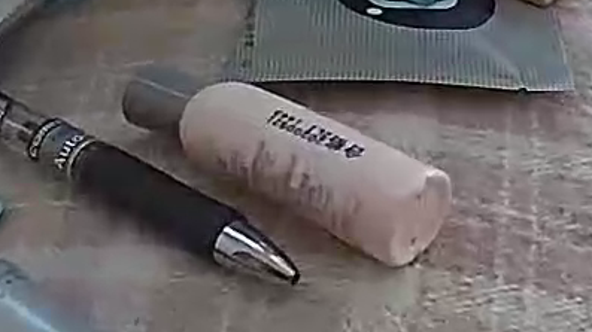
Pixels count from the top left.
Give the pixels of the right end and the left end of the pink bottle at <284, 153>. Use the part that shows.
<435, 236> and <130, 80>
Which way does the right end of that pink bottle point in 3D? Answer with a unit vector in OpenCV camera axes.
[0.73, 0.41, -0.55]
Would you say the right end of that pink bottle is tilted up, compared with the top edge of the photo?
Nope
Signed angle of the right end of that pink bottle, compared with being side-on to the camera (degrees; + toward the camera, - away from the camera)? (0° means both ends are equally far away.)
36
